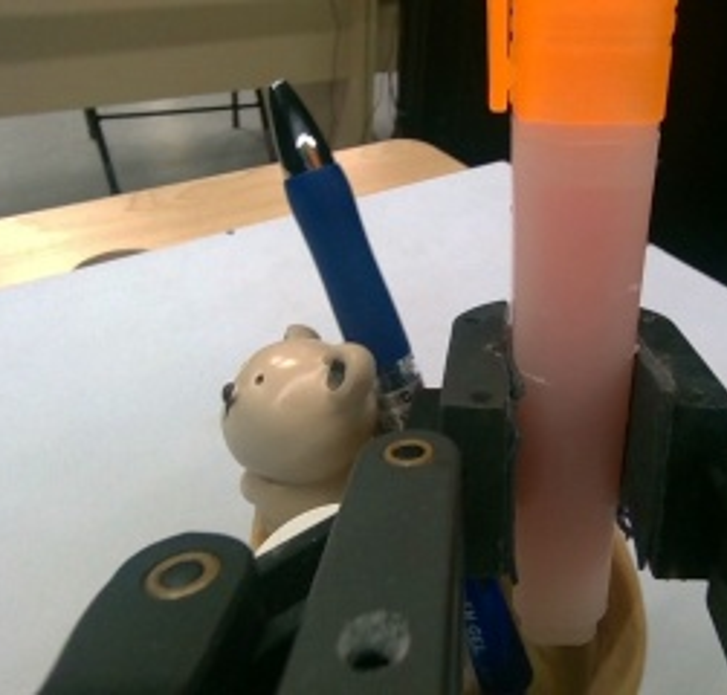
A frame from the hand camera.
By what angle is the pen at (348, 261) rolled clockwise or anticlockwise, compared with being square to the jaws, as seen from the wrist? Anticlockwise by 21°
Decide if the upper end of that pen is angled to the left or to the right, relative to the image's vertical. Left
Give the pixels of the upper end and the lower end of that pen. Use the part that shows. (273, 83) and (415, 421)
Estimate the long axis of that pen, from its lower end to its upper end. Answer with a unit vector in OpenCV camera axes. [-0.38, -0.92, -0.12]
